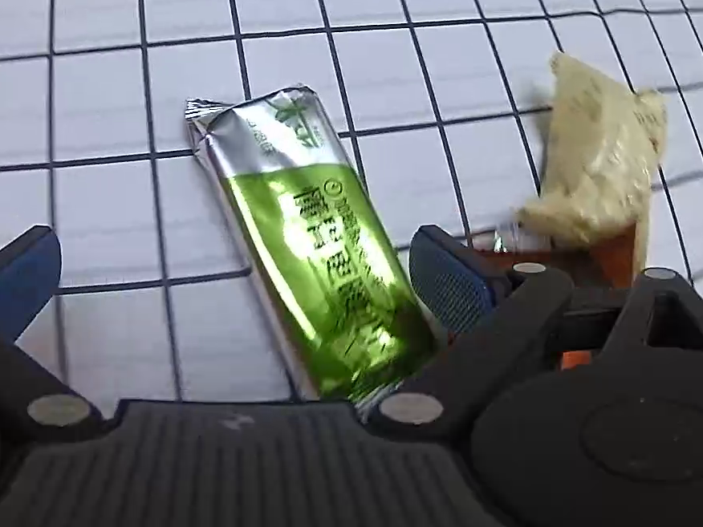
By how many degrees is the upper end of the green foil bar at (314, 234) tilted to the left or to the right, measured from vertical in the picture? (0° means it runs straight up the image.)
to the left by 24 degrees
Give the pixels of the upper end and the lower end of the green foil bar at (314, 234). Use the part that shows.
(242, 78) and (384, 389)
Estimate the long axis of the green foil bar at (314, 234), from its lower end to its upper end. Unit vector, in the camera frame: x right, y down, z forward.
(-0.42, -0.91, 0.06)
